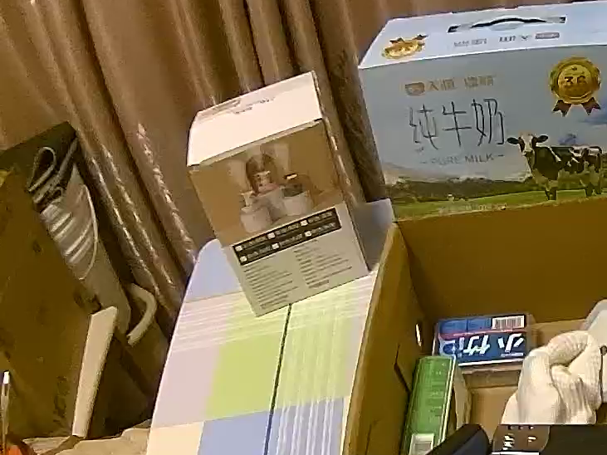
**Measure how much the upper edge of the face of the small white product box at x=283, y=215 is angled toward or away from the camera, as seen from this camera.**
31 degrees toward

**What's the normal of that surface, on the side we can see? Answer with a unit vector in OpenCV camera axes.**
(0.10, 0.52, -0.85)

